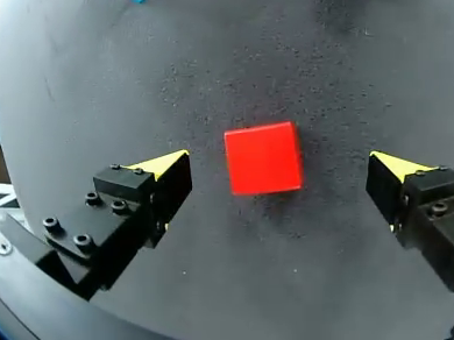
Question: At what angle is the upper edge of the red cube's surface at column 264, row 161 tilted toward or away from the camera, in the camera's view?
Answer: toward the camera by 5 degrees

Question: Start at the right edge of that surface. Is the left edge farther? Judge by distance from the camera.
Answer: yes

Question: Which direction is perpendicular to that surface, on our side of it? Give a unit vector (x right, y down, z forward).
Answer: x=-0.34, y=0.11, z=-0.93

